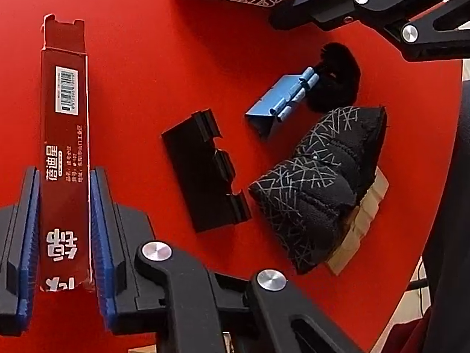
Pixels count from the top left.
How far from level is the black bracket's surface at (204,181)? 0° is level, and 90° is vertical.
73 degrees
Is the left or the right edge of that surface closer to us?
right
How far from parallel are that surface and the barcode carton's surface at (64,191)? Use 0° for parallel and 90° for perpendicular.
88 degrees
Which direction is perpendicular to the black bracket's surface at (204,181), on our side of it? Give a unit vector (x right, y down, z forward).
[-0.61, 0.30, -0.73]
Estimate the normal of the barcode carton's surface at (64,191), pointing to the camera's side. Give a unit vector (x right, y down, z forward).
[0.71, -0.13, -0.69]
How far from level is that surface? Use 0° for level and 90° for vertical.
17 degrees
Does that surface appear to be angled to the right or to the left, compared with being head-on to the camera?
right
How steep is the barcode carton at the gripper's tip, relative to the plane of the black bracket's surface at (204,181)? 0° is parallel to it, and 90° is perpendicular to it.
17 degrees
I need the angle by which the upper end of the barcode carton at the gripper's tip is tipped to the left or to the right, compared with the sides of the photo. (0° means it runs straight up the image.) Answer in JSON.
{"direction": "none", "degrees": 0}
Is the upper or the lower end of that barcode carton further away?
upper
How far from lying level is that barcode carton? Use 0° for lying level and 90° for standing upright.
1 degree
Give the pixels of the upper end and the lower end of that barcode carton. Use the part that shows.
(64,14) and (64,292)
